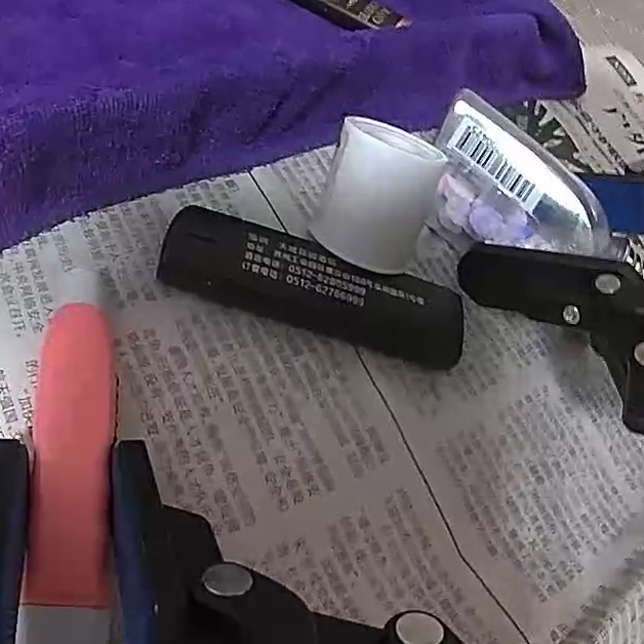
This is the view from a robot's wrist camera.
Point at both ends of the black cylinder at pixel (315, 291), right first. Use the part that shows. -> (465, 345) and (163, 240)
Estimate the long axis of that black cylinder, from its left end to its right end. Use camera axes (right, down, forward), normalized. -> x=0.92, y=0.31, z=0.23
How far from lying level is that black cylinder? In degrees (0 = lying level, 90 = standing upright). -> 2°
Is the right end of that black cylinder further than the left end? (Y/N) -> Y
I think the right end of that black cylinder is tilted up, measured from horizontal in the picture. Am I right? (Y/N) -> N
